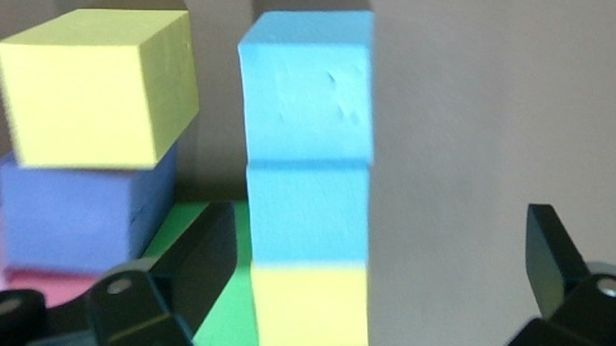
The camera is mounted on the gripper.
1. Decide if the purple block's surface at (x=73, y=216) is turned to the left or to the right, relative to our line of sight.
Left.
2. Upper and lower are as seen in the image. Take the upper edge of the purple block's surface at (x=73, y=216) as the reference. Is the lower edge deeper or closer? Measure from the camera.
Deeper.
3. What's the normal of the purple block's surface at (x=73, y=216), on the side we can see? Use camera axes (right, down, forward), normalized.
[-0.11, 0.50, -0.86]
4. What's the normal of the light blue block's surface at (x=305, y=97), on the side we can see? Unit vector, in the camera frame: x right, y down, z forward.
[-0.10, 0.51, -0.85]
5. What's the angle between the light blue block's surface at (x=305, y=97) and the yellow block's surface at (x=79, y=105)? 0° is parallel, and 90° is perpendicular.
2 degrees.
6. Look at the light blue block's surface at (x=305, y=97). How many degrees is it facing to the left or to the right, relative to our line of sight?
Left by 7 degrees.
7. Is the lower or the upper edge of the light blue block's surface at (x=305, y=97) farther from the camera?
Lower.
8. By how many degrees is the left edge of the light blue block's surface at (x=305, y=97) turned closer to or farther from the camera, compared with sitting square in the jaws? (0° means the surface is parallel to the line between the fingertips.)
Closer by 5 degrees.
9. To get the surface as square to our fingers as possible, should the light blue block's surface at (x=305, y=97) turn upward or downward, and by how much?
Turn it up by 12 degrees.
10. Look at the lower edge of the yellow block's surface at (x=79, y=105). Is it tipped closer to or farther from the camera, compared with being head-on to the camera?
Farther.
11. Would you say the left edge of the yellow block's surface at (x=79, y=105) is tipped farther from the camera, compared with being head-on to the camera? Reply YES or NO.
YES
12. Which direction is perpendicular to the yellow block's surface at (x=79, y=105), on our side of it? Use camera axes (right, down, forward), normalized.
[-0.07, 0.50, -0.87]
